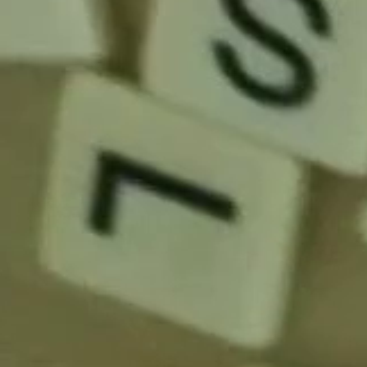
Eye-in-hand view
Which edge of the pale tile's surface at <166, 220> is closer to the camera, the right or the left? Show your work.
Normal (right, down, forward): x=-0.51, y=0.18, z=-0.84
Result: The right edge.
